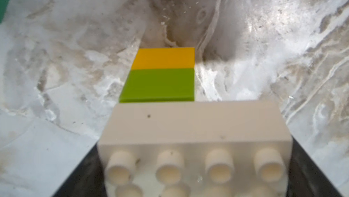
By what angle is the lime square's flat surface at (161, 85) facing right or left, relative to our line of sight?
Left by 4 degrees
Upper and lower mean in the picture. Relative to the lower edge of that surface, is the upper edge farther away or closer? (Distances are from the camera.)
Farther away
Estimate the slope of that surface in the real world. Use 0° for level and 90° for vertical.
85 degrees
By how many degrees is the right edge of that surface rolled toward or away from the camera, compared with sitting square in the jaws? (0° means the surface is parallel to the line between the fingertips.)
Away from the camera by 2 degrees
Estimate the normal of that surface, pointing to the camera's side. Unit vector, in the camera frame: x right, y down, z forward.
(-0.02, -0.69, -0.72)
